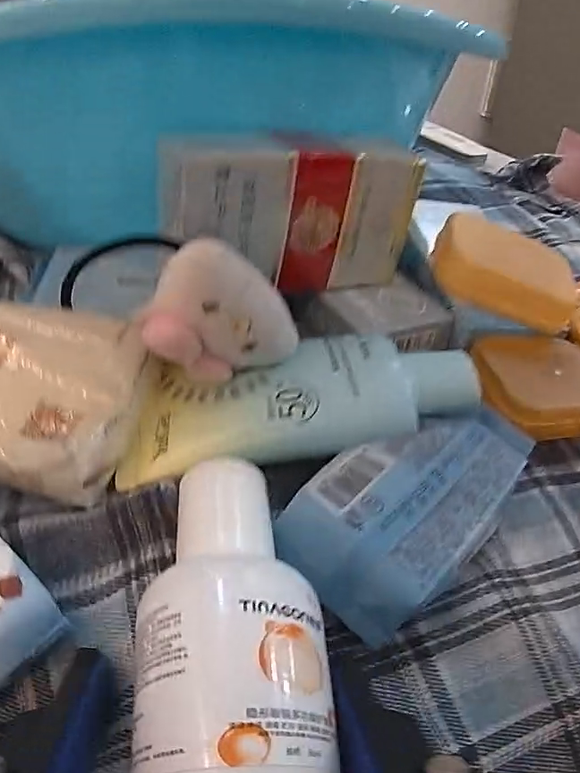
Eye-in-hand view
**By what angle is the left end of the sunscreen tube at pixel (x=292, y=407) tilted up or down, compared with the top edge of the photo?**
down by 10 degrees

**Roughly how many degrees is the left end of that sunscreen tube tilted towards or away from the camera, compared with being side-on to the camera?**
towards by 6 degrees

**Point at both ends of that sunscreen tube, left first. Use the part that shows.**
(x=106, y=445) and (x=478, y=377)

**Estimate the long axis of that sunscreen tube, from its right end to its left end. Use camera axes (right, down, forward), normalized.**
x=-0.98, y=0.19, z=-0.10

